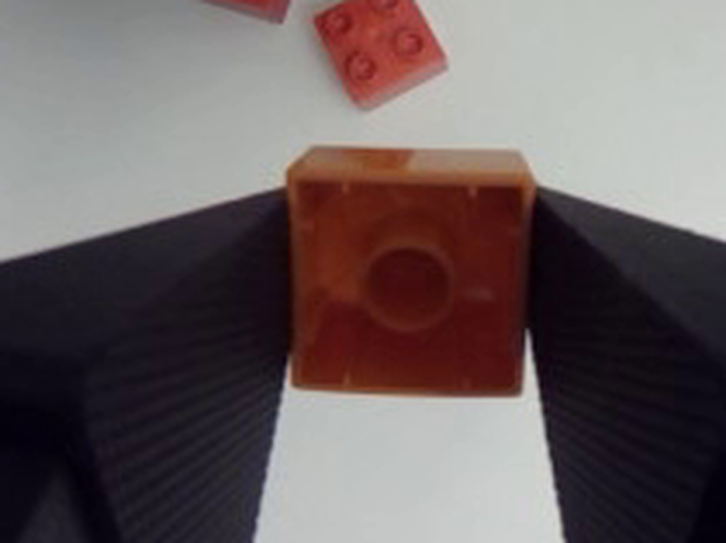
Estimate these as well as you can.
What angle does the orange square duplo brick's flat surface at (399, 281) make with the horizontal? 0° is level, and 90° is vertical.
19°
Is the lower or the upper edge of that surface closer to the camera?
upper
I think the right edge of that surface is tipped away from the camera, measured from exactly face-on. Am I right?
no
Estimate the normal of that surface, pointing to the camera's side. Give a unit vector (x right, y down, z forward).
x=-0.20, y=0.36, z=-0.91
